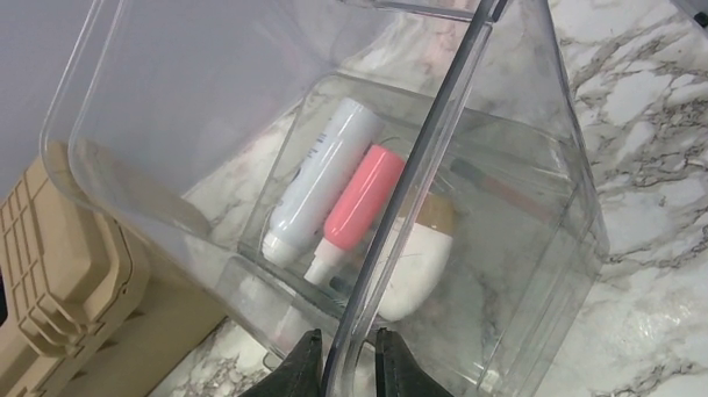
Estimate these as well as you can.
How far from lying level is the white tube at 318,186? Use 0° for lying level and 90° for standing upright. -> 0°
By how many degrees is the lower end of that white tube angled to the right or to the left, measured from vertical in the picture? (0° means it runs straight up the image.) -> 29° to the left
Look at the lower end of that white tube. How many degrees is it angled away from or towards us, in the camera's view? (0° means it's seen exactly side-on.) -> 1° towards us
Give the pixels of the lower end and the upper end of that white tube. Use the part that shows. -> 274,263 and 363,106
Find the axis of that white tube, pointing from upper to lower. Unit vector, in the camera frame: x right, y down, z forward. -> x=-0.50, y=0.86, z=-0.03
